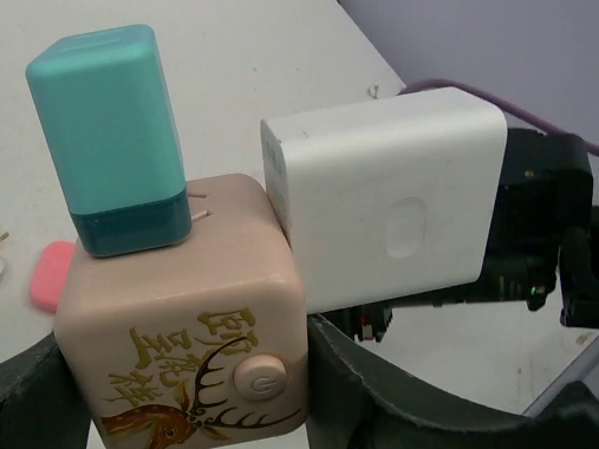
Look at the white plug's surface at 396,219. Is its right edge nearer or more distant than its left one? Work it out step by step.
Normal (right, down, forward): [0.25, 0.41, -0.88]
Result: more distant
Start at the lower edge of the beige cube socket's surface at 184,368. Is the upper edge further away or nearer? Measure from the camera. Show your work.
Normal (right, down, forward): [0.24, 0.44, -0.87]
Result: nearer
